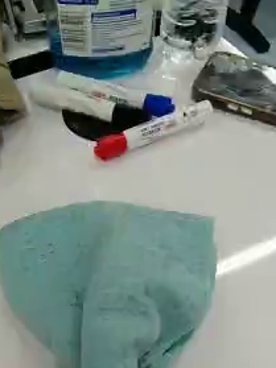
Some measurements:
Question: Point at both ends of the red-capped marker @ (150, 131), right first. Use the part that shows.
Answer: (212, 109) and (94, 153)

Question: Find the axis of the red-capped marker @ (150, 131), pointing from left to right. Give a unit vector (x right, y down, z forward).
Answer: x=0.87, y=-0.30, z=0.39

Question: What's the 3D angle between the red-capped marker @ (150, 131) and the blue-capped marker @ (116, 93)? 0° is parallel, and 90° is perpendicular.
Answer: 49 deg.

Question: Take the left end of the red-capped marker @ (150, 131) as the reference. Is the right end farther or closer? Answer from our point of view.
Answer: Farther.

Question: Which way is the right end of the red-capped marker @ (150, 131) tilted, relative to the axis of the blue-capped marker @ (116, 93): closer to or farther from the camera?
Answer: Farther from the camera.

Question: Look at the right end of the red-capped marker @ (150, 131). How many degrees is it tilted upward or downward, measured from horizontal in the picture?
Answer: 21 deg upward.

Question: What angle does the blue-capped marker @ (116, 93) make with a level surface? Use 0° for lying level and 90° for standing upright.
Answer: 1 deg.

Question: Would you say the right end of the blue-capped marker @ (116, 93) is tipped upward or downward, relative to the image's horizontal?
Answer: Downward.

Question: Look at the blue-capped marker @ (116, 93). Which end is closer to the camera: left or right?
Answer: The right end.

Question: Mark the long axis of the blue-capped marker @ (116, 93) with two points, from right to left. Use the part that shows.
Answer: (173, 109) and (57, 78)

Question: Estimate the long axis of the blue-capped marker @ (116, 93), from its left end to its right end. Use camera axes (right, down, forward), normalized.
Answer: x=0.94, y=0.29, z=-0.17

